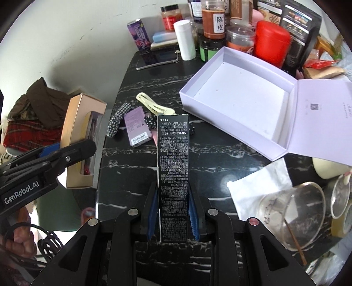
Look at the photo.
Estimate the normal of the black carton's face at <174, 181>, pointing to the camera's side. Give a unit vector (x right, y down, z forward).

x=-0.06, y=-0.06, z=-1.00

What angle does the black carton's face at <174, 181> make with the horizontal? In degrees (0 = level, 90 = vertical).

20°

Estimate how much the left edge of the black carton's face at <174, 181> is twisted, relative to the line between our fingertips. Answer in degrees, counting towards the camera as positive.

-5

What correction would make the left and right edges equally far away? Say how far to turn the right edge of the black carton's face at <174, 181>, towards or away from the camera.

Turn it 4° away from the camera

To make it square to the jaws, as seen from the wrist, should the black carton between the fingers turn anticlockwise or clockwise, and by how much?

Turn it 1° clockwise

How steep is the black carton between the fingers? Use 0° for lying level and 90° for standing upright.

18°

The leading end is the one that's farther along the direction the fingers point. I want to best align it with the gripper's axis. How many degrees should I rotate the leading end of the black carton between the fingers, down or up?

Turn it 75° down

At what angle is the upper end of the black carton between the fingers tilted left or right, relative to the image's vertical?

1° left

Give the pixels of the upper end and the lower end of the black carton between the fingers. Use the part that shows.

<172, 114> and <174, 242>

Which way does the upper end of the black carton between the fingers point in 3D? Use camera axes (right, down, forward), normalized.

x=-0.01, y=-1.00, z=0.06

